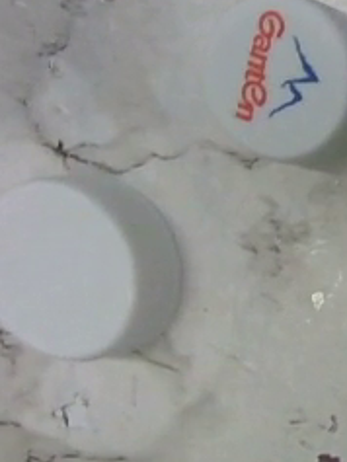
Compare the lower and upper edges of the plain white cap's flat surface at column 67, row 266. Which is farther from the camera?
Lower

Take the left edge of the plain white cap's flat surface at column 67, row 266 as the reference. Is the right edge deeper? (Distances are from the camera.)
No

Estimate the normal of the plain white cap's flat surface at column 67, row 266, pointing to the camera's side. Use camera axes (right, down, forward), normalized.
x=-0.57, y=0.07, z=-0.82

